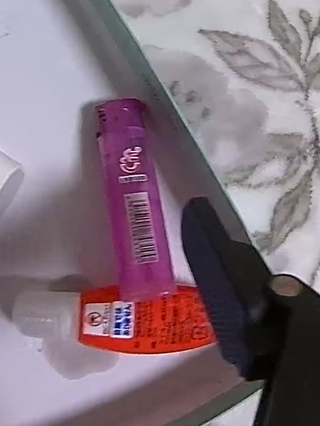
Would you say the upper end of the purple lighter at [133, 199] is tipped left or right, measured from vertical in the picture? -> Left
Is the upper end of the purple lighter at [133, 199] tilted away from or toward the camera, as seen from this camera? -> Away
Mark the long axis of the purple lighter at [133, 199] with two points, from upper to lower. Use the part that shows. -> [116, 99] and [147, 300]
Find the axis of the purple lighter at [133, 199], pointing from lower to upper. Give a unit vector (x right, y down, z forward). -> (-0.17, -0.95, 0.26)
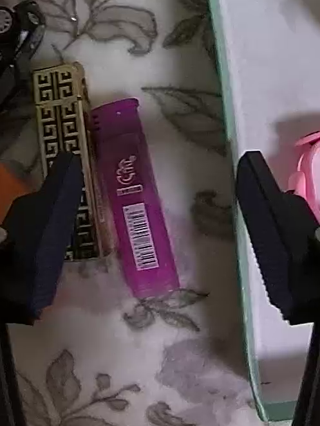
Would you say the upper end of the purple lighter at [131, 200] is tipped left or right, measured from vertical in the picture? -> Left
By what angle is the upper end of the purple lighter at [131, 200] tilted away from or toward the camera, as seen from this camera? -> 1° toward
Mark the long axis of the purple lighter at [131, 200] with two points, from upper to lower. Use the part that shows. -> [113, 101] and [152, 299]
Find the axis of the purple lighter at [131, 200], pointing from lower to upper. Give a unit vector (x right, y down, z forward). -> (-0.20, -0.98, -0.05)
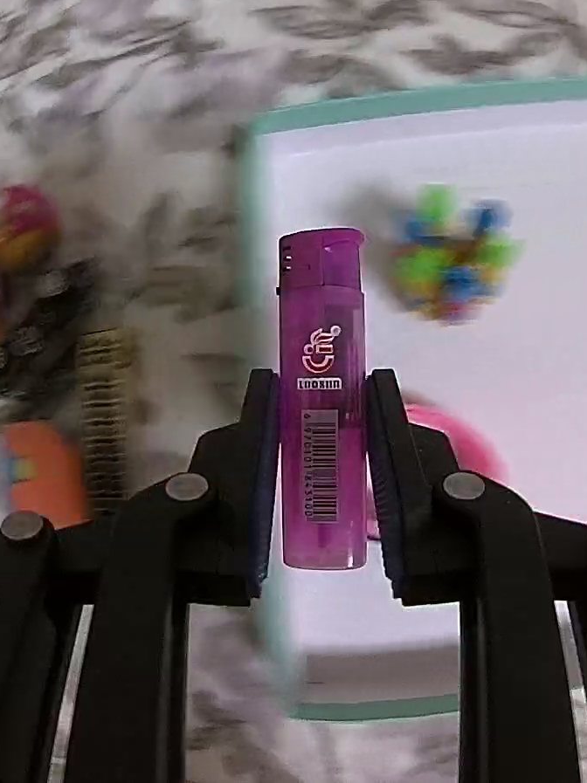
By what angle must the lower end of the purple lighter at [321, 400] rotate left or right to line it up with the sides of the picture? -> Turn it 2° left
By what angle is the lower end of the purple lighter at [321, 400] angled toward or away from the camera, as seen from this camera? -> 1° away
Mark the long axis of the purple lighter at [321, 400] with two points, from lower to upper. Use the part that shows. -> [327, 569] and [315, 229]
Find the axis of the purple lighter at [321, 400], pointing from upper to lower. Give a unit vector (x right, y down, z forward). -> (0.03, 1.00, -0.01)
